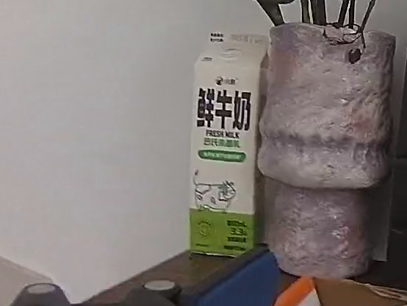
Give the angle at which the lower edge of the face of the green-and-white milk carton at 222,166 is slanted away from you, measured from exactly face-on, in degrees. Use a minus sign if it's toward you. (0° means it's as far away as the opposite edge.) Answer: 8
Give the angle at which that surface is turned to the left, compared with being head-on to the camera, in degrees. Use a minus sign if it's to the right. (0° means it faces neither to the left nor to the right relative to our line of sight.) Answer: 16
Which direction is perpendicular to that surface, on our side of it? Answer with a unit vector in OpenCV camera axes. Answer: x=-0.31, y=0.10, z=-0.95
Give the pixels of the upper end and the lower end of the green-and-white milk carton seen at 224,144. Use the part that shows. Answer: 229,31 and 225,258
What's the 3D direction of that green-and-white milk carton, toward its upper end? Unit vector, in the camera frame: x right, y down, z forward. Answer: x=0.02, y=-0.99, z=-0.11
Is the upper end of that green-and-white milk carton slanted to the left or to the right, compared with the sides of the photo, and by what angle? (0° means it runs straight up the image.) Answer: 1 deg right
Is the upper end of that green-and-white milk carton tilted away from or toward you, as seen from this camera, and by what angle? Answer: 5 deg toward
